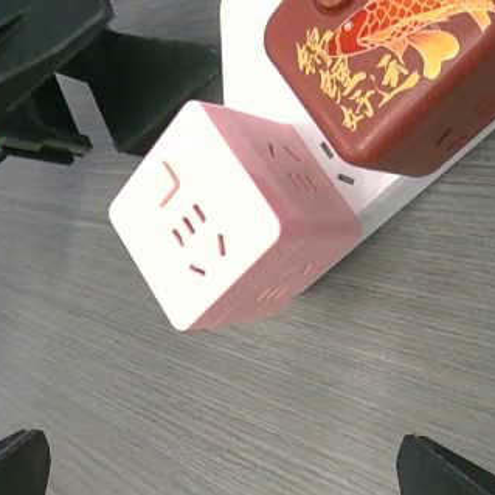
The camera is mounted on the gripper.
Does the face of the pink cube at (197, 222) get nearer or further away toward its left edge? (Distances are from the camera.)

Further away.

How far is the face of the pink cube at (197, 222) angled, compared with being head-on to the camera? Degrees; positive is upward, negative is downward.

2

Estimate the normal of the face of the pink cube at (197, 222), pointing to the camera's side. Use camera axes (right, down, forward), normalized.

[-0.56, 0.00, -0.83]

